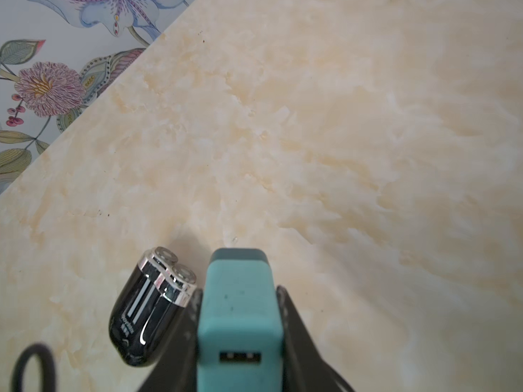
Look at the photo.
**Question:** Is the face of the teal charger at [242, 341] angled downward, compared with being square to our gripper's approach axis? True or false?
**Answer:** false

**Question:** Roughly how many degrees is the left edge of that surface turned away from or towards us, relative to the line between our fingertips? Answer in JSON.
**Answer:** {"direction": "towards", "degrees": 1}

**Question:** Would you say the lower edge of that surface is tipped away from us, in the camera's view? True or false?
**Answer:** true

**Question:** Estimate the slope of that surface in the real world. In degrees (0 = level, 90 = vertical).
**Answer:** 40°

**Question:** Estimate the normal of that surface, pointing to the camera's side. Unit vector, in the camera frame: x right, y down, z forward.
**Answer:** (0.11, 0.25, -0.96)

